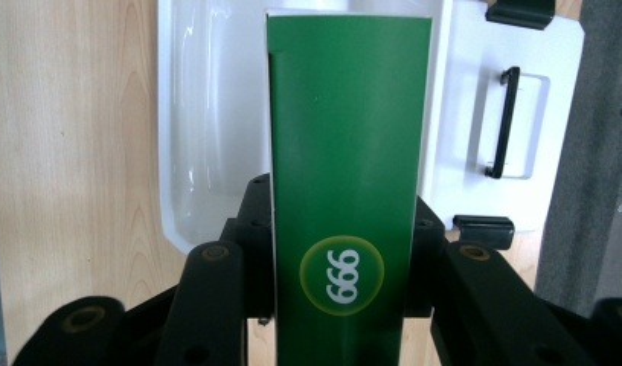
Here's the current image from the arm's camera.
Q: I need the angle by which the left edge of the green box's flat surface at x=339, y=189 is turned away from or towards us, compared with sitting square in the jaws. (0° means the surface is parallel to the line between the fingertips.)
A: 0°
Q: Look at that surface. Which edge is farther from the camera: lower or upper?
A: Lower
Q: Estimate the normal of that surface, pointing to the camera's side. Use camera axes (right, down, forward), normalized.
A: (0.05, 0.27, -0.96)
